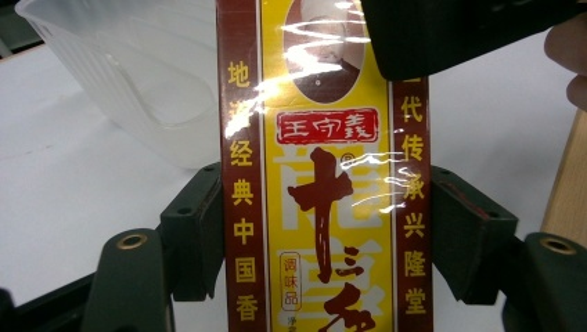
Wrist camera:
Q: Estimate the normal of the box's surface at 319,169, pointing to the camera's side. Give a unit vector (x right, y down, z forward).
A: (-0.01, 0.02, -1.00)
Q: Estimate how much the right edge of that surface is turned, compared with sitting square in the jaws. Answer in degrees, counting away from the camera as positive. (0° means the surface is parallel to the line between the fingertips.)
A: -1
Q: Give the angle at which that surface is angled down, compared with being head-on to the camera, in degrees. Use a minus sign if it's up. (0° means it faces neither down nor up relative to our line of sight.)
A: 2
